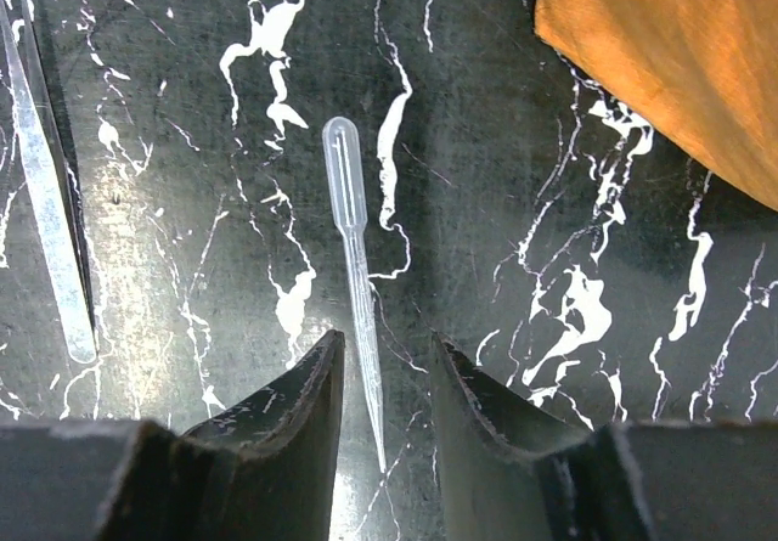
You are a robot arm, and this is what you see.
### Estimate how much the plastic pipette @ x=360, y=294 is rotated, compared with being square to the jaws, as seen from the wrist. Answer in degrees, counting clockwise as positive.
-5

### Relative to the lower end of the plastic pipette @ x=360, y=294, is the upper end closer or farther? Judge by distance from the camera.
Closer.

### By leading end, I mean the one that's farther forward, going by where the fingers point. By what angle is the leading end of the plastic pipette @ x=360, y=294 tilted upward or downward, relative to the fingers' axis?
64° upward.

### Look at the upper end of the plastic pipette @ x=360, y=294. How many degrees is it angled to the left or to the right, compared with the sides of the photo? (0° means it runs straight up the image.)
8° to the left.

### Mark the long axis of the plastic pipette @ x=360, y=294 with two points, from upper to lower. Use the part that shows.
x=337, y=117 and x=384, y=472

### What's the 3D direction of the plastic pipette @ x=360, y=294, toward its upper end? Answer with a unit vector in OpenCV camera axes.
(-0.10, -0.92, -0.37)

